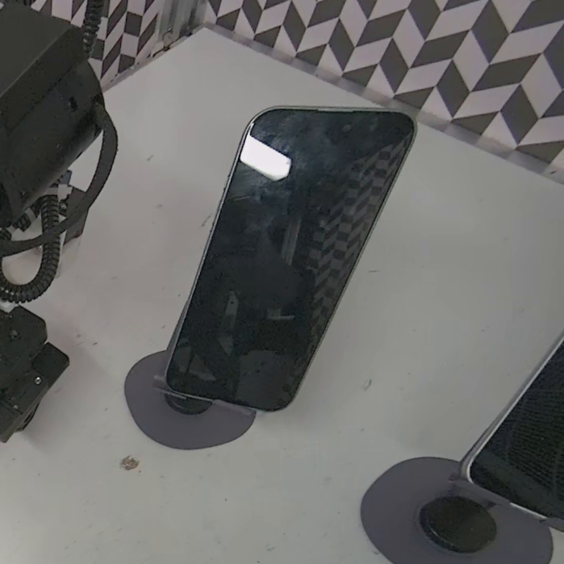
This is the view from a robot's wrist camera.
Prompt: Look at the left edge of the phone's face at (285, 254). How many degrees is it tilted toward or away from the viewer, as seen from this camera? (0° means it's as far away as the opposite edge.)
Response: toward by 6 deg

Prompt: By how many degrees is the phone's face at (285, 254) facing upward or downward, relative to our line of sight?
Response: down by 7 deg

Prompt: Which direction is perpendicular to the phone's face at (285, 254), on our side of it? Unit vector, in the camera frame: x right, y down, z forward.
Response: x=0.11, y=0.16, z=-0.98

